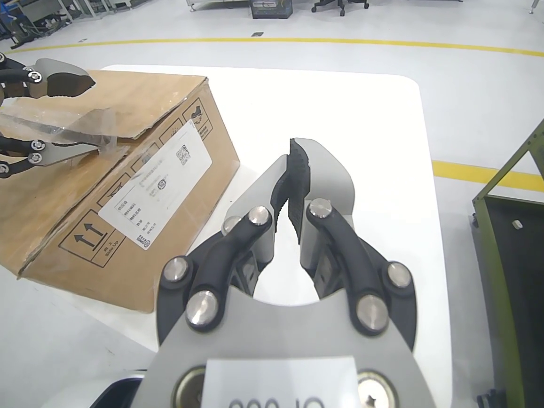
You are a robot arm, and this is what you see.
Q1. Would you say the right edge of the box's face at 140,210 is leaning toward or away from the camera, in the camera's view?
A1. Away from the camera.

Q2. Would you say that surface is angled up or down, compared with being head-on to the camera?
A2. Down.

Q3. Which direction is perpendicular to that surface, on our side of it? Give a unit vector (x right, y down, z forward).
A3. x=0.91, y=0.25, z=-0.33

